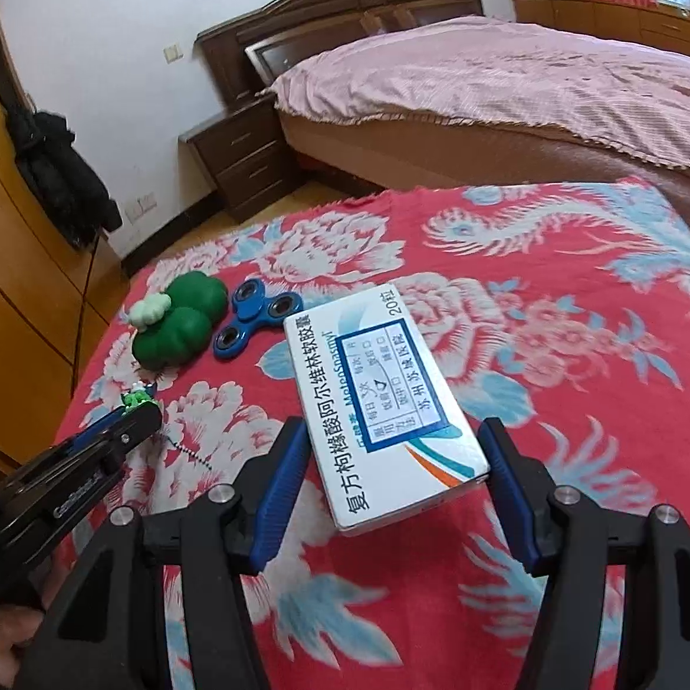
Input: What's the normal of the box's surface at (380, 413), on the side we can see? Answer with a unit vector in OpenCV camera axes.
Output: x=-0.24, y=-0.56, z=-0.80
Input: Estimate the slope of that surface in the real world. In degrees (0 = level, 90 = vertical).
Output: 7°.
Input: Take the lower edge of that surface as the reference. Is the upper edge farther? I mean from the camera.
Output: Yes.
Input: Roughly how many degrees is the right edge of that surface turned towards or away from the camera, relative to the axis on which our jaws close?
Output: Towards by 8°.
